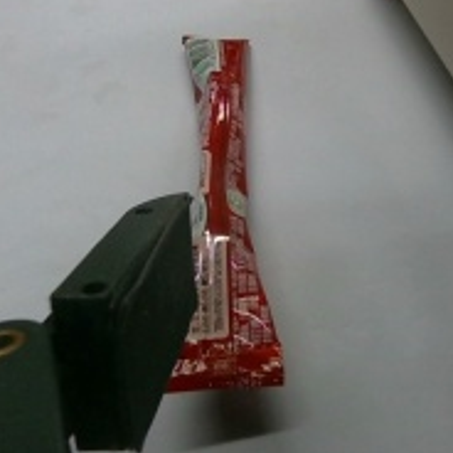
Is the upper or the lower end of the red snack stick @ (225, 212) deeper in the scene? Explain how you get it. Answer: Ends: upper (217, 38); lower (233, 390)
Axis, lower to upper (right, down, forward): [-0.04, -0.76, 0.65]
Result: the upper end
